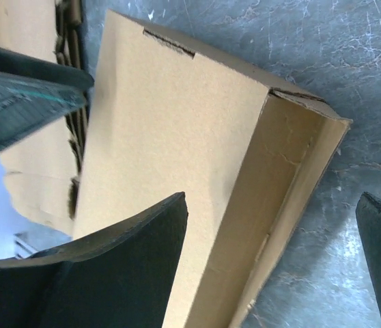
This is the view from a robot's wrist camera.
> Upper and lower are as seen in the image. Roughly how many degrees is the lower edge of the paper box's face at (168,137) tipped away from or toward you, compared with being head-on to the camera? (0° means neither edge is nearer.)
Away from me by 1 deg
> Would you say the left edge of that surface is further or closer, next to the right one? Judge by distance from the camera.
Further
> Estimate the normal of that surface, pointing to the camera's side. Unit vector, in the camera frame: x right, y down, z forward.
(-0.78, 0.07, -0.62)
